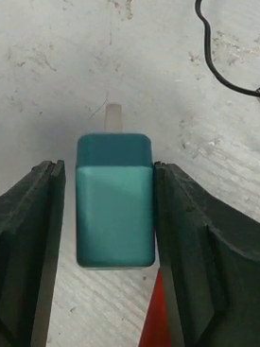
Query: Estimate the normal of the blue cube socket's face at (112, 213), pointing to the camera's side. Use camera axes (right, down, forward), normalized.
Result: x=0.18, y=-0.22, z=-0.96
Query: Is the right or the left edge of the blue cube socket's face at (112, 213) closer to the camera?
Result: left
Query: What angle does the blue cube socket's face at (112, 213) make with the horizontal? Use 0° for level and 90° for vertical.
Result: 30 degrees
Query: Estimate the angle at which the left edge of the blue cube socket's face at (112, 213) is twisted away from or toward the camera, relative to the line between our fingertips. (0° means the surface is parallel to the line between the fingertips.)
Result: toward by 8 degrees
